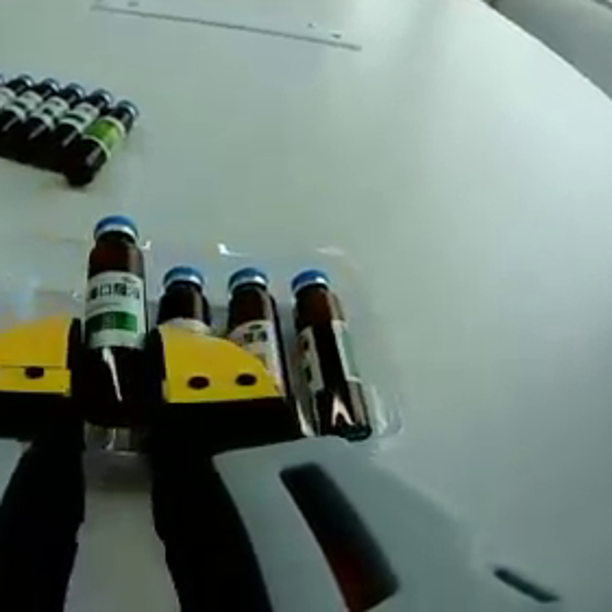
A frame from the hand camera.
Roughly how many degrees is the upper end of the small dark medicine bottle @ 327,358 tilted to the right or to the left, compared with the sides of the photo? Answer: 13 degrees left.
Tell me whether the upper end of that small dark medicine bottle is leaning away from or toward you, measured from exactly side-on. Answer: Away.
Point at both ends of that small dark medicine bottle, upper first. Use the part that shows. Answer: 305,271 and 345,444
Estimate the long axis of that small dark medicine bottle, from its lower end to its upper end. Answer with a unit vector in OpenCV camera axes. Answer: [-0.22, -0.81, 0.54]
